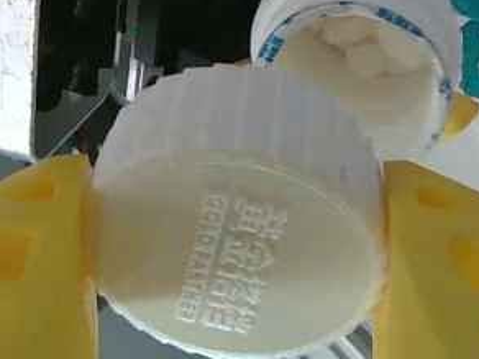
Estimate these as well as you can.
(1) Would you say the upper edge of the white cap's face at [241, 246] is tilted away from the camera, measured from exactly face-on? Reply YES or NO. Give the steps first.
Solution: Normal (right, down, forward): x=-0.10, y=0.65, z=-0.76
Result: NO
